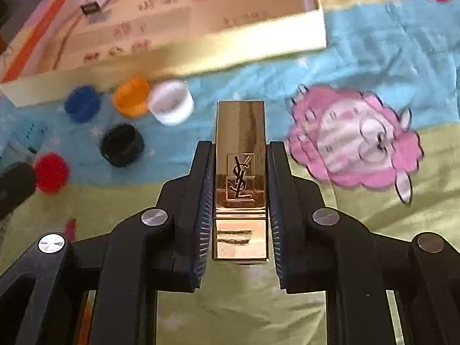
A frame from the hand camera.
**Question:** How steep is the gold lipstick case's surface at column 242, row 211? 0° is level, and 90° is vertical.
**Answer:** 18 degrees

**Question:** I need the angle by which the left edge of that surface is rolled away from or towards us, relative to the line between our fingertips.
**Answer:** Away by 6 degrees

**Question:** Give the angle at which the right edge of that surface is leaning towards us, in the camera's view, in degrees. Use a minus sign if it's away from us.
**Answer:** 6

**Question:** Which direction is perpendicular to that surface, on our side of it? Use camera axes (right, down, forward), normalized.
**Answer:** [-0.14, -0.22, -0.96]

